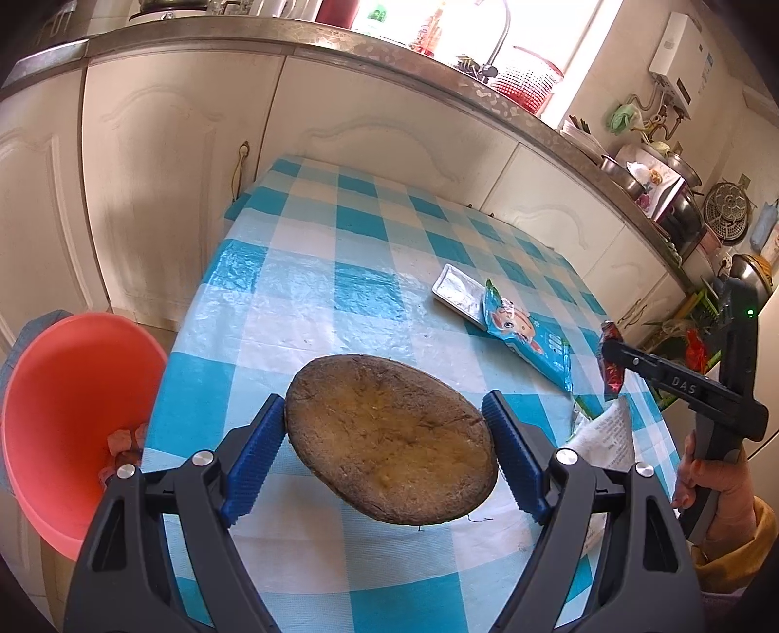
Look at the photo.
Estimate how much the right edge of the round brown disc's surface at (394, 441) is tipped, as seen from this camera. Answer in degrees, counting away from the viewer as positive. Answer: 5
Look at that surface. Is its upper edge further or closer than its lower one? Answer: Further
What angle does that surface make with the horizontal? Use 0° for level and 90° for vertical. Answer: 19°
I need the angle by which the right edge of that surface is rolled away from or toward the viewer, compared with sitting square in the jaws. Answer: 2° away from the viewer
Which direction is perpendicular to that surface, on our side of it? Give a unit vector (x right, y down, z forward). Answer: [0.06, -0.65, -0.76]
